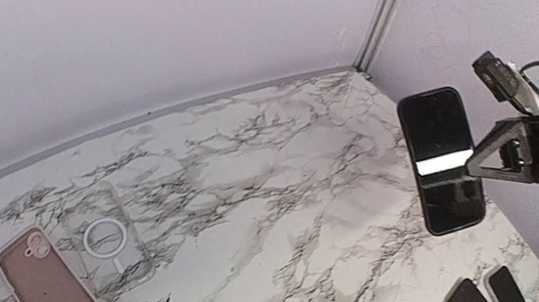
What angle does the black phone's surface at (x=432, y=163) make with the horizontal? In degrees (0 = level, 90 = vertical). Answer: 52 deg
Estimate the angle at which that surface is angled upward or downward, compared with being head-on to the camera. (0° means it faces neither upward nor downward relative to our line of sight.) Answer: Down by 4 deg
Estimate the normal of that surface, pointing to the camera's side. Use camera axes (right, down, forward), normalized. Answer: x=-0.20, y=0.03, z=-0.98
